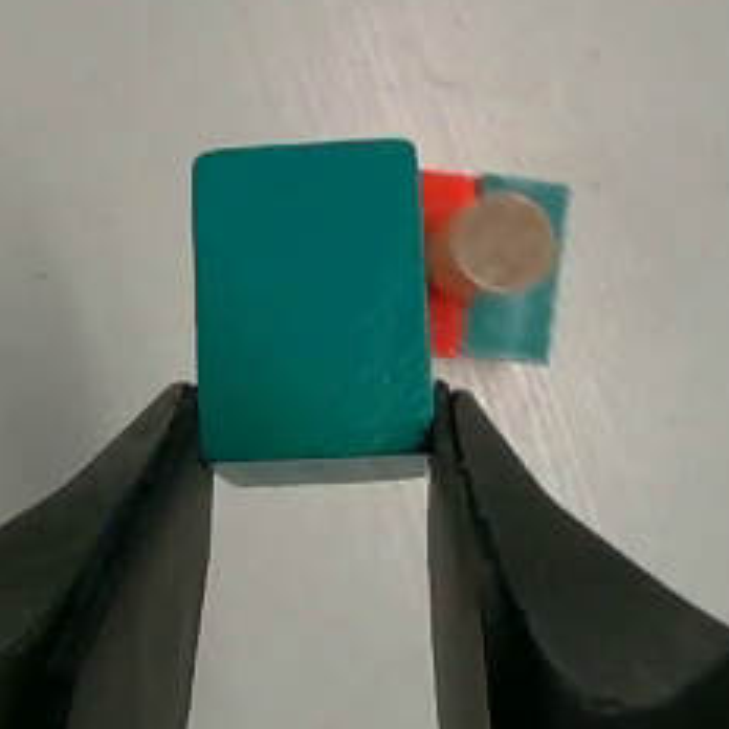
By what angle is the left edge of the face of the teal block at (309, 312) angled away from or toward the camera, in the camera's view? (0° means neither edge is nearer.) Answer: Away by 4 degrees.
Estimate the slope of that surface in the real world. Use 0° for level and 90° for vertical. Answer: 10 degrees.
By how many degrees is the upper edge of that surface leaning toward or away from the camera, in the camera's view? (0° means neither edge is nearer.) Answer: Away by 8 degrees.
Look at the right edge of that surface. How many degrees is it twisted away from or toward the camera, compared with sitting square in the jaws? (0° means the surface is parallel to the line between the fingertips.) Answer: Toward by 1 degree.
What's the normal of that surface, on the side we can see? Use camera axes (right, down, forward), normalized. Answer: x=-0.02, y=-0.09, z=-1.00
